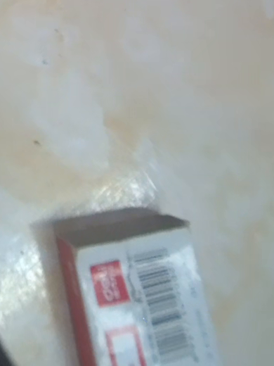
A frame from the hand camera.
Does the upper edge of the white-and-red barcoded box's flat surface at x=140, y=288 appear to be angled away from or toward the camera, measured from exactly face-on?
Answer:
toward
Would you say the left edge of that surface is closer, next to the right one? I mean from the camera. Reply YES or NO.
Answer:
YES
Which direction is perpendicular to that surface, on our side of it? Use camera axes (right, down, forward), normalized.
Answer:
(0.59, 0.10, -0.80)
